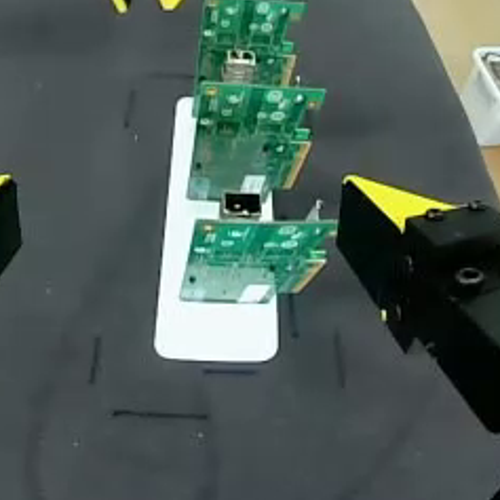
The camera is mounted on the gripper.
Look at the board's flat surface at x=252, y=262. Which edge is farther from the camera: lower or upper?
Lower.
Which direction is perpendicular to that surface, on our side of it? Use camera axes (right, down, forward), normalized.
(0.05, 0.92, -0.40)
